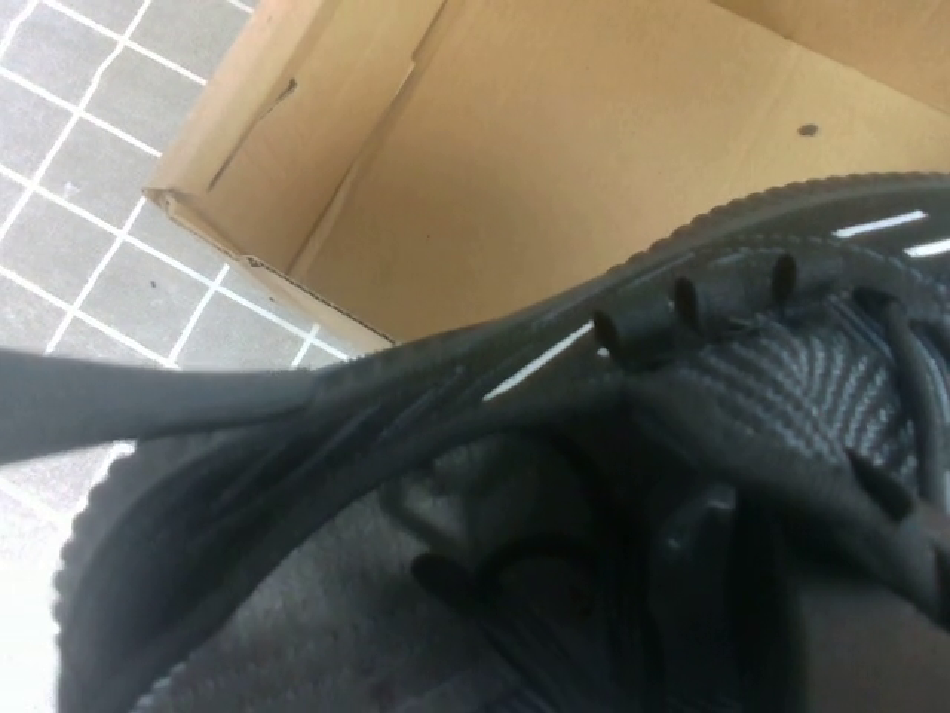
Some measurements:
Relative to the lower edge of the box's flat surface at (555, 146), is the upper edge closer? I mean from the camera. no
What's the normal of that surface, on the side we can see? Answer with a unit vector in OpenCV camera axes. x=-0.09, y=-0.17, z=-0.98
